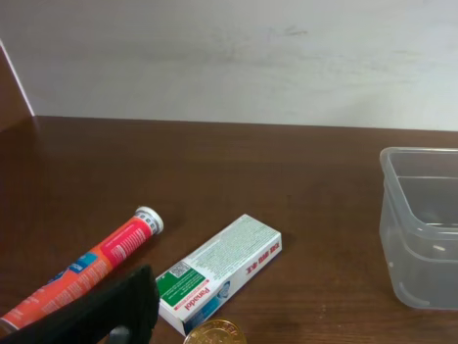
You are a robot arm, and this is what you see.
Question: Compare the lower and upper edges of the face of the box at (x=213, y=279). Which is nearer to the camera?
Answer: lower

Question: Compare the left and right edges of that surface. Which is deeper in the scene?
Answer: left

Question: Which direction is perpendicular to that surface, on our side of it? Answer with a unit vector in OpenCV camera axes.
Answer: (-0.08, -0.84, -0.54)

